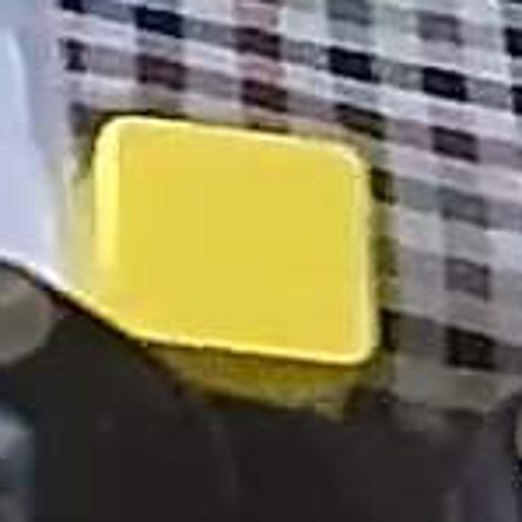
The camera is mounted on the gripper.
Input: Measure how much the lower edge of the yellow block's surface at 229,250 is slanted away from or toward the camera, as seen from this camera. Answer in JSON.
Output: {"direction": "toward", "degrees": 37}
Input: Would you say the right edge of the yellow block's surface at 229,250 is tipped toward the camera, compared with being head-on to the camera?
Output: No.
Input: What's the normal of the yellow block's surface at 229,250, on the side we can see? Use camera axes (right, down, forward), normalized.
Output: [0.30, -0.58, -0.76]
